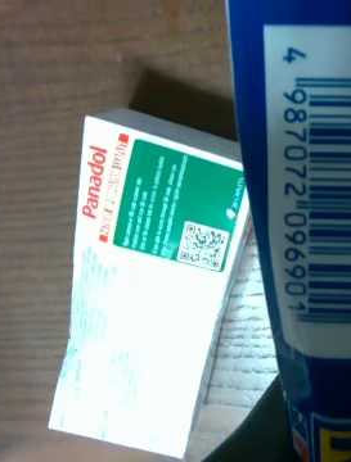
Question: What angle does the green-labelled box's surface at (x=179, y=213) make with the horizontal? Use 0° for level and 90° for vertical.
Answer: 5 degrees

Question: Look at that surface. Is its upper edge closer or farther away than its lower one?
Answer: Closer

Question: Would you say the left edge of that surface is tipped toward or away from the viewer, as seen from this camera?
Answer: Away from the viewer

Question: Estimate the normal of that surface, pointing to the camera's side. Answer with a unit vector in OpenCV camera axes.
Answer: [-0.32, 0.30, -0.90]

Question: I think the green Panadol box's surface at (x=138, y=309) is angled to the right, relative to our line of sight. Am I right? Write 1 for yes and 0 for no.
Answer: 0

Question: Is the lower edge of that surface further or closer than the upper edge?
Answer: Further

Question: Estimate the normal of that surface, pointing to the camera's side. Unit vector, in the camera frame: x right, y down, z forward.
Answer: [-0.35, 0.36, -0.87]

